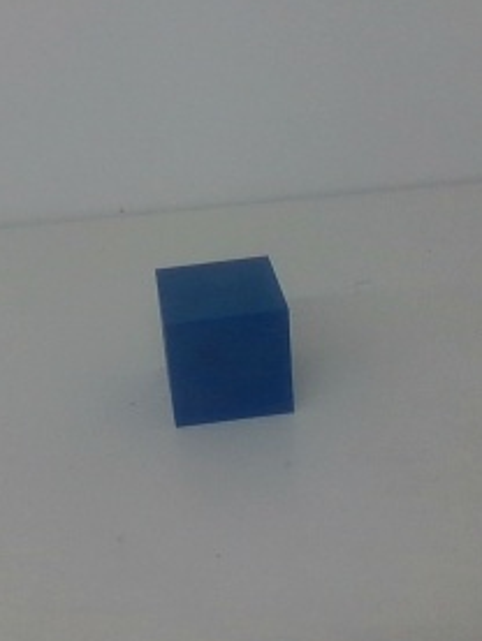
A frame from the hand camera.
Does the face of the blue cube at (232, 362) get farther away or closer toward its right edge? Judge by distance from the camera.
farther away
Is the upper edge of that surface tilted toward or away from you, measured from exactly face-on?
toward
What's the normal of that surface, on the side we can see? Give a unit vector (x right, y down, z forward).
(0.16, 0.61, -0.77)
